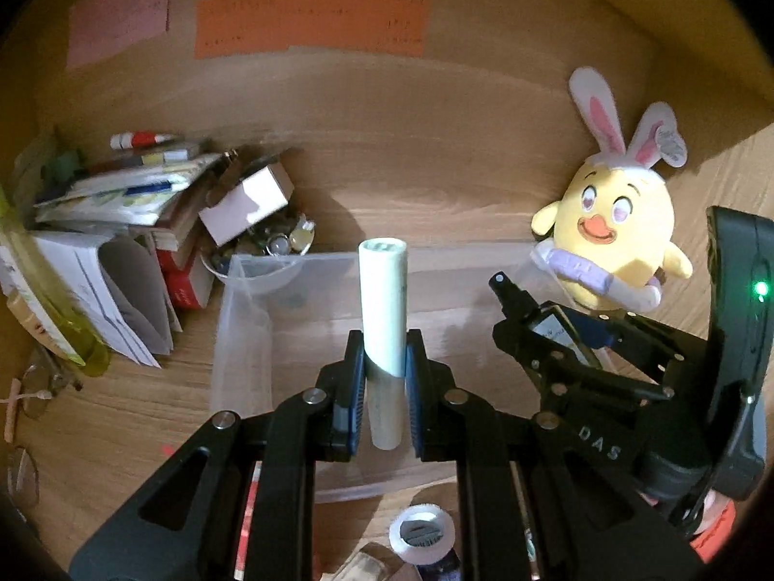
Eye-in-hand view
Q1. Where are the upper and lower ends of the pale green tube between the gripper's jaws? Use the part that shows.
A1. (x=384, y=238) and (x=387, y=449)

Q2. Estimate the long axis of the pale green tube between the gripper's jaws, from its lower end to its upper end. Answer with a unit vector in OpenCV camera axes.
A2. x=-0.01, y=-0.94, z=-0.35

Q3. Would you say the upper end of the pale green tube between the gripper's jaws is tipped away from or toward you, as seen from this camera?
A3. toward me

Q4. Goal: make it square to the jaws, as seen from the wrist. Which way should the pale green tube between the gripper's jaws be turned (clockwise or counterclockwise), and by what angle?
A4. turn it clockwise by 1 degree

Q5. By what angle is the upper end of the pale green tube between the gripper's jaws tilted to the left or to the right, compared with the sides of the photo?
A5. to the left by 1 degree

